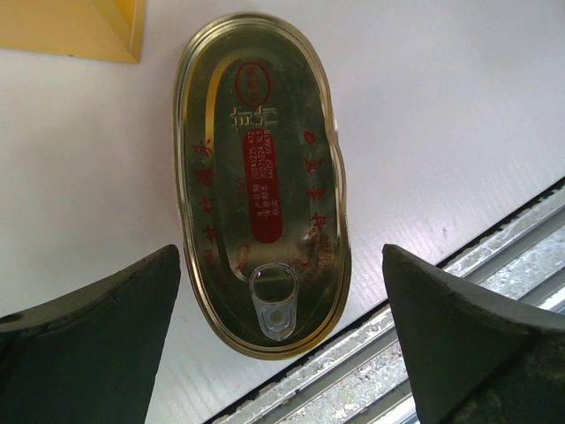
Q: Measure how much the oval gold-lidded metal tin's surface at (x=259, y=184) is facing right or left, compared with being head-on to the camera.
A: 1° right
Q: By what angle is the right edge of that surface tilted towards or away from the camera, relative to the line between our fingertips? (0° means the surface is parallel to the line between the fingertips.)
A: 5° away
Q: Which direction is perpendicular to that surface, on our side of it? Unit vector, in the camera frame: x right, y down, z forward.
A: x=0.08, y=-0.02, z=-1.00
